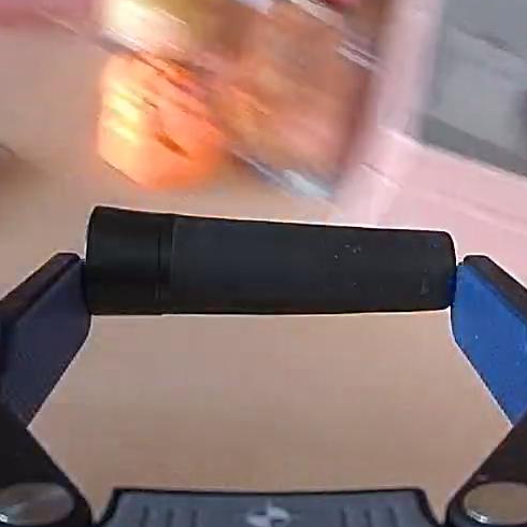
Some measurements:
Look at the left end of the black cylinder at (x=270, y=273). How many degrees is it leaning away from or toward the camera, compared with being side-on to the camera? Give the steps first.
Ends: left (x=85, y=259); right (x=456, y=280)
Axis, right to left (right, down, forward): x=-1.00, y=-0.06, z=-0.08
Result: 5 degrees toward the camera
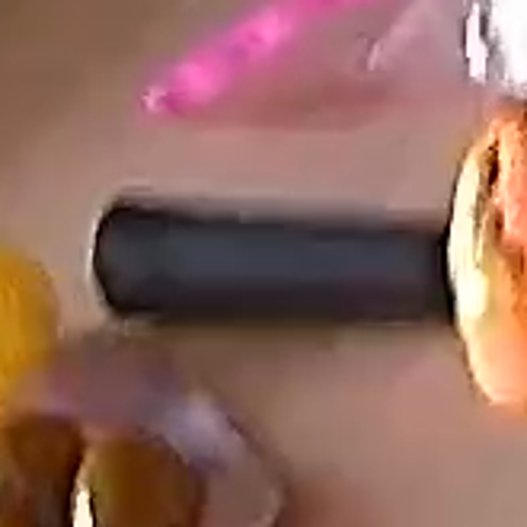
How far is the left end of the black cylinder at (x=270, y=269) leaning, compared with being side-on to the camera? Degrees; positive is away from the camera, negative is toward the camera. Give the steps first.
Ends: left (x=90, y=261); right (x=452, y=277)
Axis, right to left (right, down, forward): x=-0.87, y=-0.02, z=0.49
Result: 29
